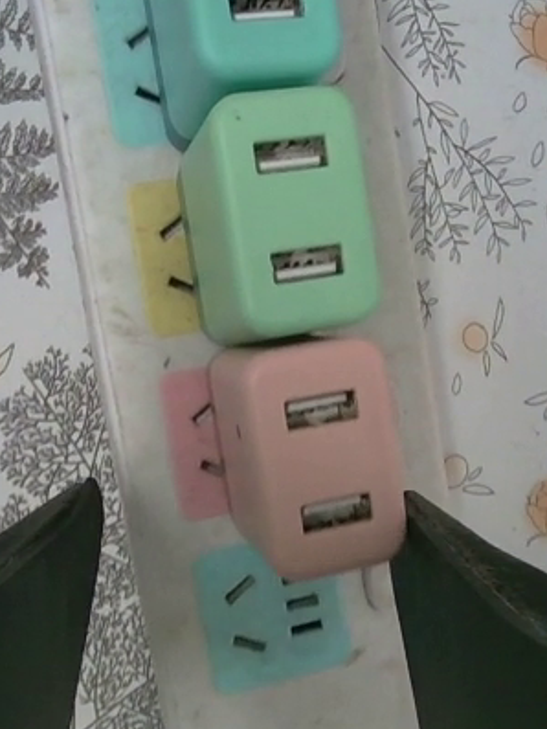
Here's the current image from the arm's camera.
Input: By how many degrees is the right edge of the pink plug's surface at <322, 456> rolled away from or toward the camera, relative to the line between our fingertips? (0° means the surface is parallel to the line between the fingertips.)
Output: Away from the camera by 10 degrees.
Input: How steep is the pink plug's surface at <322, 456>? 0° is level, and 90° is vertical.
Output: 3 degrees.
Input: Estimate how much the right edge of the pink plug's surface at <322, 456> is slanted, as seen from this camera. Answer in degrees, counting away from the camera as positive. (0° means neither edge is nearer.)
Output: 15
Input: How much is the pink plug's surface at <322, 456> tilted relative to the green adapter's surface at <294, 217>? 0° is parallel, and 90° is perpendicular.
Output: 3 degrees.
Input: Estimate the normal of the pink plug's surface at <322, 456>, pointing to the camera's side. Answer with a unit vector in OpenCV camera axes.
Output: x=0.20, y=0.00, z=-0.98
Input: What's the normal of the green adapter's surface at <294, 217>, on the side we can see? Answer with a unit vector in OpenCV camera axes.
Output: x=0.23, y=-0.02, z=-0.97
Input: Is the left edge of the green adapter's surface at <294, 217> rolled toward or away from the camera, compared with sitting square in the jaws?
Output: Toward the camera.
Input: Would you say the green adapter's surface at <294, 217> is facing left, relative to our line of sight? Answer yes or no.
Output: No.
